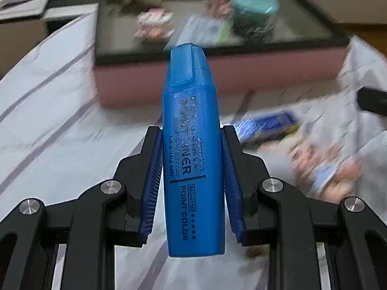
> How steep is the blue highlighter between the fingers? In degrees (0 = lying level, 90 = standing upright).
18°
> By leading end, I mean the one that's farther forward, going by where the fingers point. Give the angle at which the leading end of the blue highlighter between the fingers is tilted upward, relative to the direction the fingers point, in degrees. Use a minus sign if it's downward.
40
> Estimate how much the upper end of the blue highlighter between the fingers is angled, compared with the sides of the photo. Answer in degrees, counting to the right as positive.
-2
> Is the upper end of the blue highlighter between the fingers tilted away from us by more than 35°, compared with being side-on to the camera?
no
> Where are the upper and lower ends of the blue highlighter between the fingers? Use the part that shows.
(187, 43) and (196, 257)
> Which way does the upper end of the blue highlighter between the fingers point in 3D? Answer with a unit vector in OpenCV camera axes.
x=-0.04, y=-0.95, z=0.30
